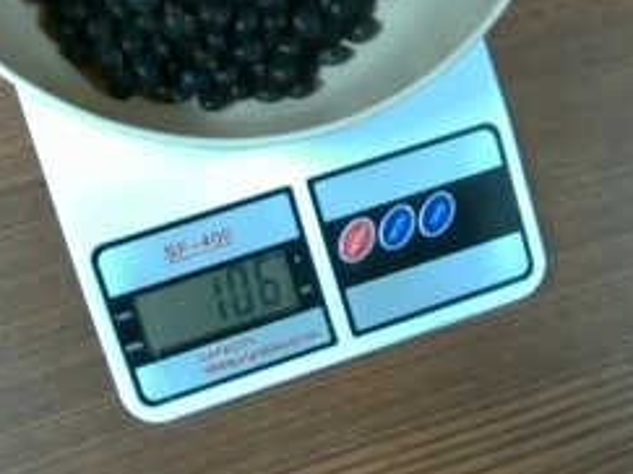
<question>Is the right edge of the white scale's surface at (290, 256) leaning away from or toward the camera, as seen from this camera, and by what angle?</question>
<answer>8 degrees away</answer>
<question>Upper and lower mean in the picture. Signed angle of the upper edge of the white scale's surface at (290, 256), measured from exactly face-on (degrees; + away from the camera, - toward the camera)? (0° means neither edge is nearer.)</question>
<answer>-7</answer>
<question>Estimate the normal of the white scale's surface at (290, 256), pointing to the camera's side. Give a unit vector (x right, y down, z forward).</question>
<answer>x=0.16, y=0.09, z=-0.98</answer>
